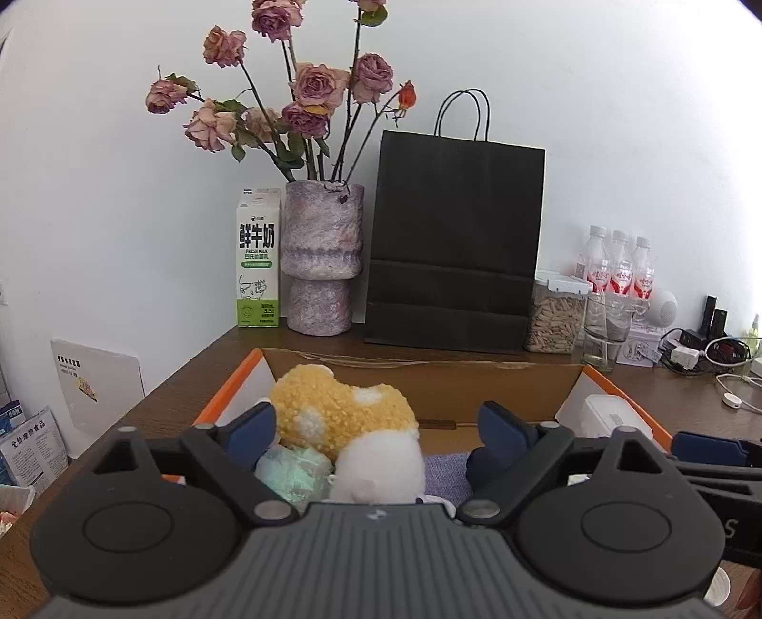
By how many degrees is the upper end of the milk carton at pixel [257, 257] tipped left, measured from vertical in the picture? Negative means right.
-1

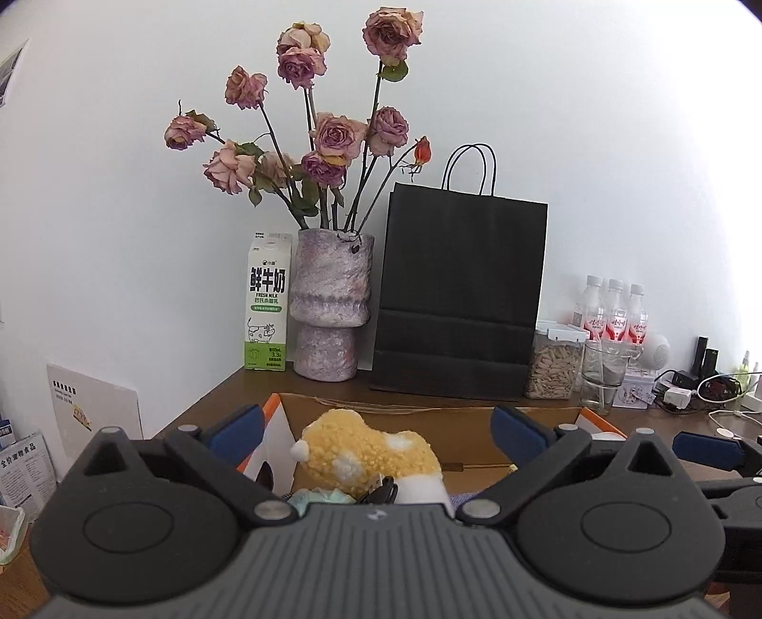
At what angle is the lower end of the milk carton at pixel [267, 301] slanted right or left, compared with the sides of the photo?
3 degrees left

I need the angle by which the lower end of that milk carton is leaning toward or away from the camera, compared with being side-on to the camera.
6 degrees away from the camera

